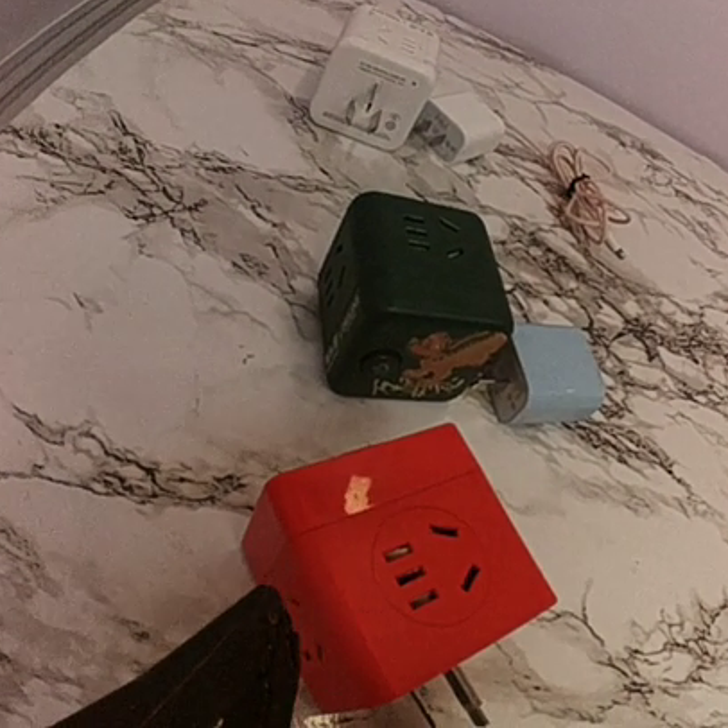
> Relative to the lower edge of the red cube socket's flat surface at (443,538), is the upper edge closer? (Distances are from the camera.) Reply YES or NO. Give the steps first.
Normal (right, down, forward): x=0.31, y=-0.53, z=-0.79
Result: NO
